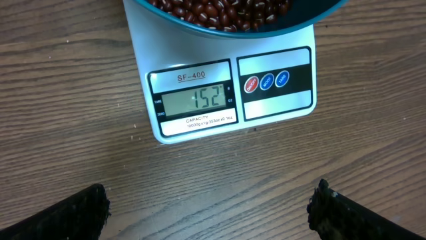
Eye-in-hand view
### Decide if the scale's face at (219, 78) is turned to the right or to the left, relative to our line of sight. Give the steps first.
Normal (right, down, forward): [0.17, 0.21, -0.96]
Result: to the right

